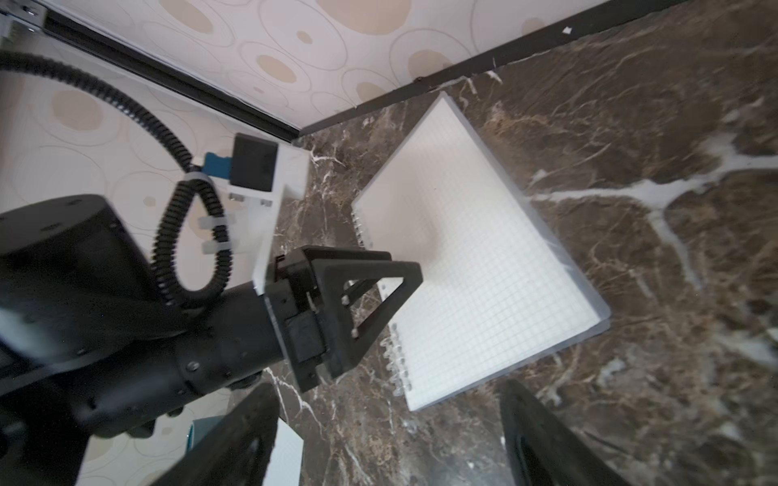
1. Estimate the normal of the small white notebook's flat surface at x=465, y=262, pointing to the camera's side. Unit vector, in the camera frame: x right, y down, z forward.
x=-0.75, y=-0.19, z=-0.63
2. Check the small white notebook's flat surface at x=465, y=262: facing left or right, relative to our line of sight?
Left.
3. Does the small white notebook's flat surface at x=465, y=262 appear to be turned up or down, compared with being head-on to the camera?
Up.
